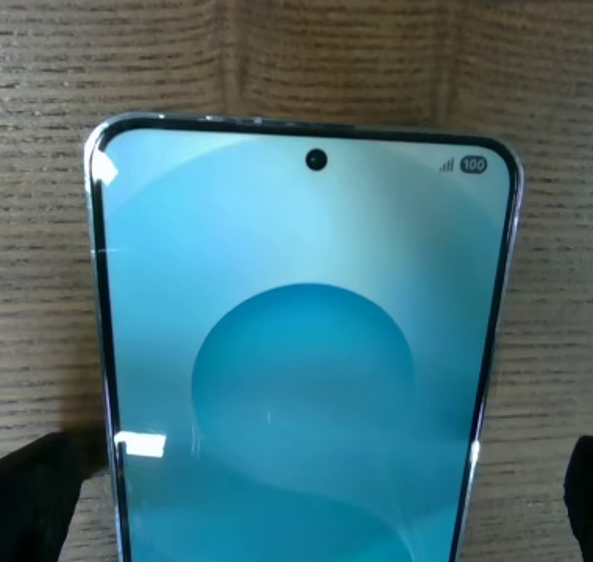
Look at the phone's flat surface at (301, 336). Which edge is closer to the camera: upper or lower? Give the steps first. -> Normal (right, down, forward): [0.07, 0.29, -0.96]
Result: The upper edge
